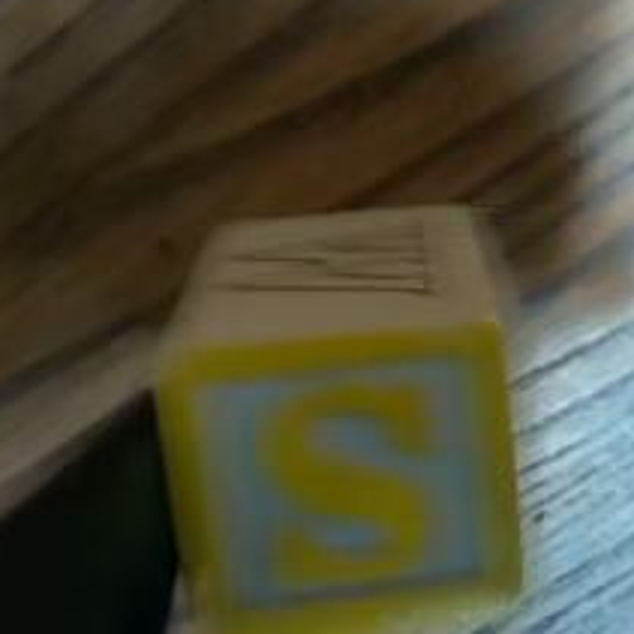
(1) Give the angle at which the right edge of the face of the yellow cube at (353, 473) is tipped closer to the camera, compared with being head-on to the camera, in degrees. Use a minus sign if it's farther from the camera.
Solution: 2
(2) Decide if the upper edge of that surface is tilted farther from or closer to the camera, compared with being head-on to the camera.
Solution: Closer
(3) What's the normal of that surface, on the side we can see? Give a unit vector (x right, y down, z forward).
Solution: x=-0.07, y=0.35, z=-0.93
